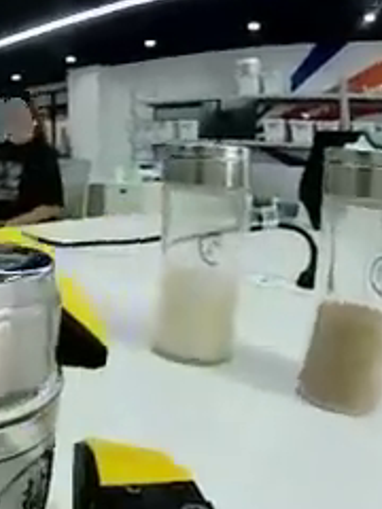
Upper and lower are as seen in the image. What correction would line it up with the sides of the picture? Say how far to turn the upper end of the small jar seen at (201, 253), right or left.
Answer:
turn it 4° left
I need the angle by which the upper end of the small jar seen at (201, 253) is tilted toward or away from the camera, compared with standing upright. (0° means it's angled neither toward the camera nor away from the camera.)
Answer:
0°
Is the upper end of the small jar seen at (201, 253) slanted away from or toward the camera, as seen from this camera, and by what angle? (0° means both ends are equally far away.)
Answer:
9° toward the camera
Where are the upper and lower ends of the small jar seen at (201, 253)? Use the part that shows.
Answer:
(204, 144) and (189, 362)
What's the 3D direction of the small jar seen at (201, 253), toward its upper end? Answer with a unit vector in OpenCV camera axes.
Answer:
x=0.07, y=-0.98, z=-0.16
